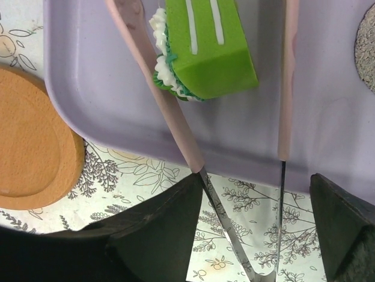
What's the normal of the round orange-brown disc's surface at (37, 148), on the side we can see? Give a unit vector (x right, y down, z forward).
(-0.27, 0.29, -0.92)

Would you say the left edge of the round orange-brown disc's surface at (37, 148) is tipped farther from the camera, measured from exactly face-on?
yes

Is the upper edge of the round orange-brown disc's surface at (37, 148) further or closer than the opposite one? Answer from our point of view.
closer

